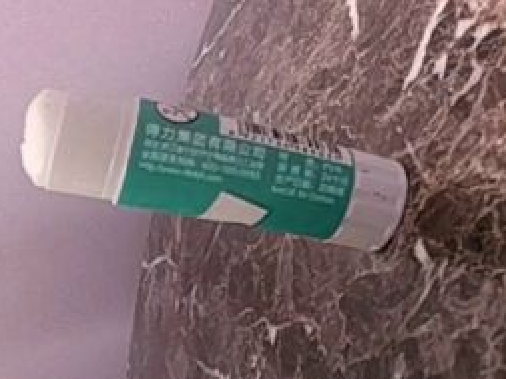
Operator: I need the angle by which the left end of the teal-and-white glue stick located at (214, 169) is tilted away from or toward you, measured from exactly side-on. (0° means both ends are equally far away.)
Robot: 12° toward me
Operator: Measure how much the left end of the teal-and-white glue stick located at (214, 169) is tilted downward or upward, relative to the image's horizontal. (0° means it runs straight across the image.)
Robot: 11° upward
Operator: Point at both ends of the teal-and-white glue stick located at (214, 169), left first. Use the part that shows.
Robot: (21, 137) and (403, 212)
